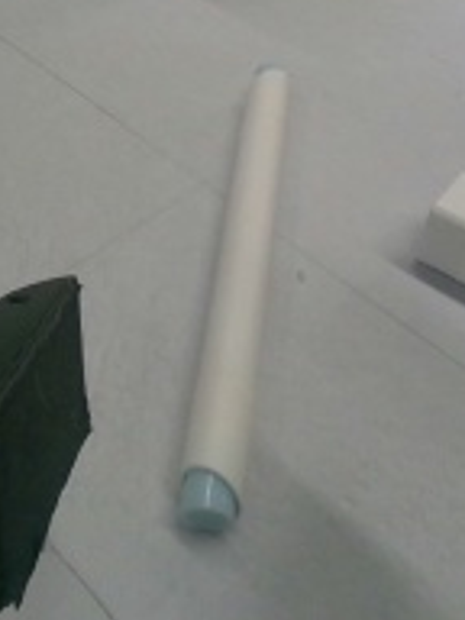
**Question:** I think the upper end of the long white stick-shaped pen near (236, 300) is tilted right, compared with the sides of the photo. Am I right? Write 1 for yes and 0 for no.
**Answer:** 1

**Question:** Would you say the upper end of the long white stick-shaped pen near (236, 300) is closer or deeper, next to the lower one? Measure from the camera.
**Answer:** Deeper

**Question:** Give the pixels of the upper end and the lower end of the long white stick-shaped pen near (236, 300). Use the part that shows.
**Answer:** (272, 68) and (201, 534)

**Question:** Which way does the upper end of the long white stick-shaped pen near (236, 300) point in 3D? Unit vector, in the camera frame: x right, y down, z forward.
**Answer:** [0.12, -0.77, 0.63]

